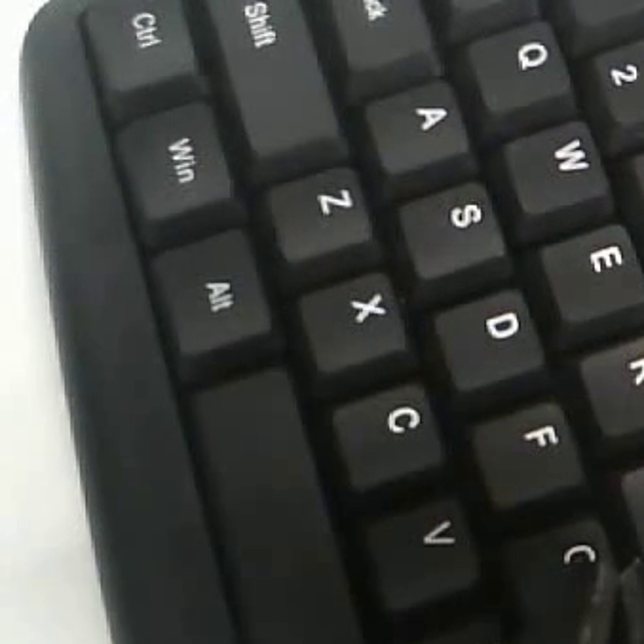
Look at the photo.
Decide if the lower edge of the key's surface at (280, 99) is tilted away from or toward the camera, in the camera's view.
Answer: toward
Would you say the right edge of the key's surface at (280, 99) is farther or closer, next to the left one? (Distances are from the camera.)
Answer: closer
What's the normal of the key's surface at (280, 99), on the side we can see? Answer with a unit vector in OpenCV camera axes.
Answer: x=-0.29, y=-0.30, z=-0.91
